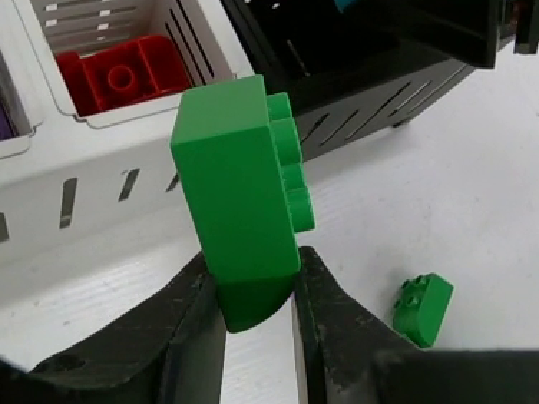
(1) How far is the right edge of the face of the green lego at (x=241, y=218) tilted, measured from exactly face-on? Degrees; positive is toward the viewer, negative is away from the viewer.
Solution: 3
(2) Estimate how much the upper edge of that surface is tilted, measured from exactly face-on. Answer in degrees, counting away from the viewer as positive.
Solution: -31
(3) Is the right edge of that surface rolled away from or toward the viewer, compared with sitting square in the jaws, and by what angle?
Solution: 1° away
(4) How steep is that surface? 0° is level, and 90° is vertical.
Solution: 53°
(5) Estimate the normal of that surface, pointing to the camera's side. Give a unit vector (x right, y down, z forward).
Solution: [0.00, 0.49, -0.87]
